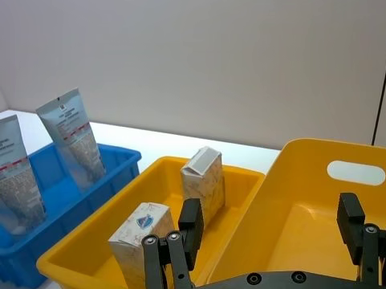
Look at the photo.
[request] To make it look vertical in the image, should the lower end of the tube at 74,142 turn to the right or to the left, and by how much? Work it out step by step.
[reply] Ends: lower 95,187; upper 52,94
Result: turn it left by 25 degrees
